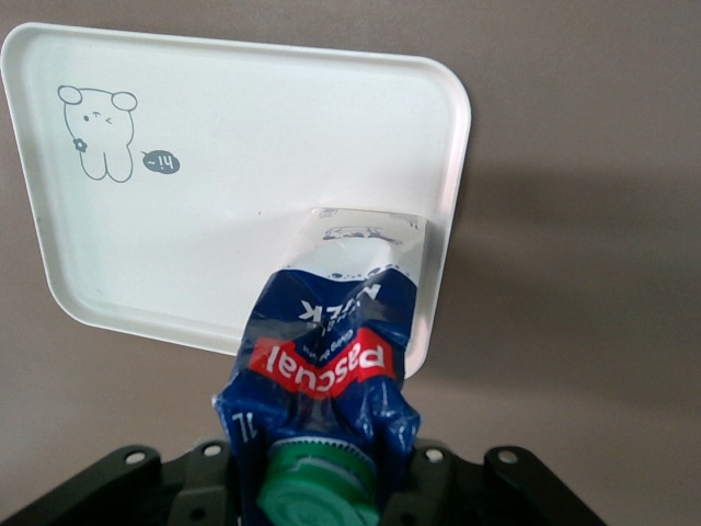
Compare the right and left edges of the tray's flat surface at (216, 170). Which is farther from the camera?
the left edge

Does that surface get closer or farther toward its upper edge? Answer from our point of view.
closer

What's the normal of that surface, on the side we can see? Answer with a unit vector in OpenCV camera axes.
x=-0.20, y=0.37, z=-0.91

